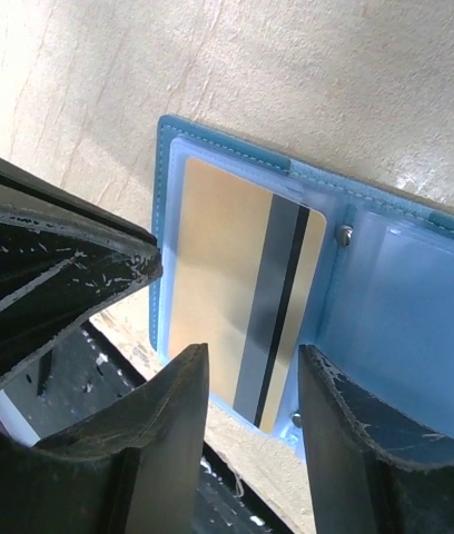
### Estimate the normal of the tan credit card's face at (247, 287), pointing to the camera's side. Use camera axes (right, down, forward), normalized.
[-0.65, 0.27, -0.71]

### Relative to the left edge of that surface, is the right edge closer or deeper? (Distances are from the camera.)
closer

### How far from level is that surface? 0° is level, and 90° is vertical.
2°

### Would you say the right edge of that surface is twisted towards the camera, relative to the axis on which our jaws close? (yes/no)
yes

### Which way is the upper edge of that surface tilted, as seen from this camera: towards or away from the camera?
towards

